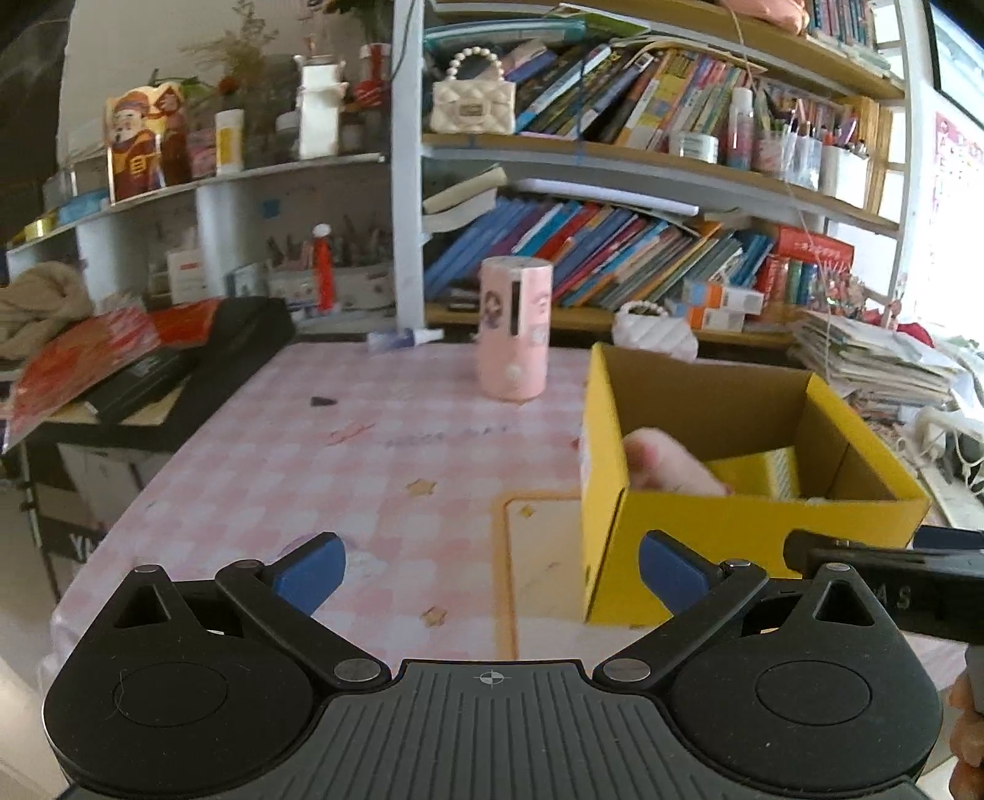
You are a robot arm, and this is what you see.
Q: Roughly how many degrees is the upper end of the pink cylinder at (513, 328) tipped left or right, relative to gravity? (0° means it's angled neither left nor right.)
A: Right by 1°.
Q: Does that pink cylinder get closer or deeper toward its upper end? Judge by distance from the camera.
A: Closer.
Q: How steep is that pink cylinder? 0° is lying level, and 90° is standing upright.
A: 89°.
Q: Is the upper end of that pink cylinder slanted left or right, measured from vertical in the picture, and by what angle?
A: Right by 3°.
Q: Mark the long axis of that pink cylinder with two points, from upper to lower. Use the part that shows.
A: (517, 256) and (509, 401)
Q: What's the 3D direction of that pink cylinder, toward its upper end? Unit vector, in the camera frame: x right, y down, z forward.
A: [0.04, -0.89, -0.45]
